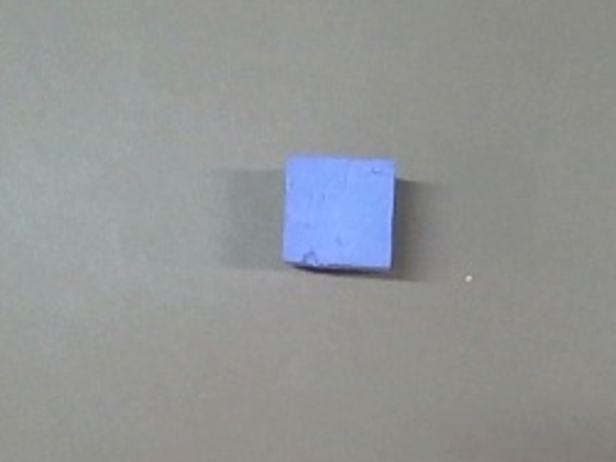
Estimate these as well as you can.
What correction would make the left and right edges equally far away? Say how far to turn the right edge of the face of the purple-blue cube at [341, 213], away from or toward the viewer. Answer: Turn it 1 deg away from the viewer
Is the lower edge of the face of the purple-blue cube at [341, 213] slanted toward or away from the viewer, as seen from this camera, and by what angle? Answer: 6 deg toward
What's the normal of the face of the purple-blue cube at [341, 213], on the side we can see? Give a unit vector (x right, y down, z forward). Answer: x=-0.05, y=-0.09, z=-0.99
